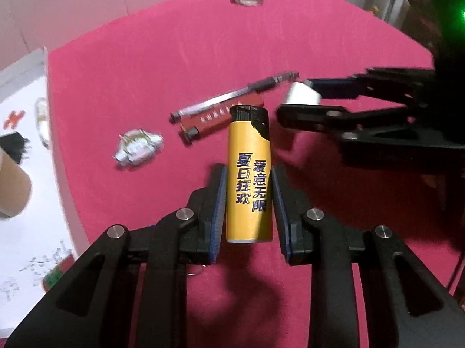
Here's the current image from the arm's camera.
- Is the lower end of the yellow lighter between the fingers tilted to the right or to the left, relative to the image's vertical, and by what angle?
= right by 2°
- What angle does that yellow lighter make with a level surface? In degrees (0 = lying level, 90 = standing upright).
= 12°
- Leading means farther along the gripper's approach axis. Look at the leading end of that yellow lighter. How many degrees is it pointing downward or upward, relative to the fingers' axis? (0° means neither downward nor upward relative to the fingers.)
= up by 48°
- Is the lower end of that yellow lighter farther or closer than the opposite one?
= closer
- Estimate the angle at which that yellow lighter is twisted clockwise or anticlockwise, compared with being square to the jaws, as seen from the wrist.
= anticlockwise by 2°
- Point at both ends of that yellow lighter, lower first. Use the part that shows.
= (251, 243) and (247, 105)
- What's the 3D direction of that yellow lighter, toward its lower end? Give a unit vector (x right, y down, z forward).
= (0.01, 0.97, -0.23)
